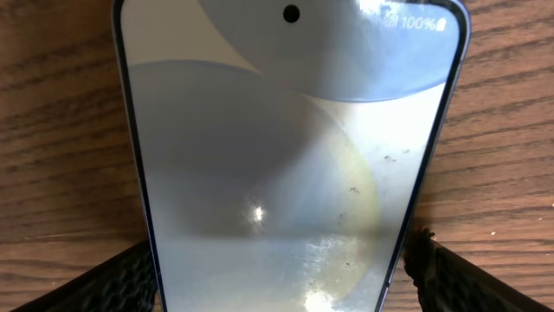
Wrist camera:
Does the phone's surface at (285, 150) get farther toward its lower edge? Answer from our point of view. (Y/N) Y
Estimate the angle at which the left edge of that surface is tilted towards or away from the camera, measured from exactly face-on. towards by 2°
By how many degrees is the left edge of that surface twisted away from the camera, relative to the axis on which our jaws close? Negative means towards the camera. -1
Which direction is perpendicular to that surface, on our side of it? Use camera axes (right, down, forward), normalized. [0.01, 0.41, -0.91]
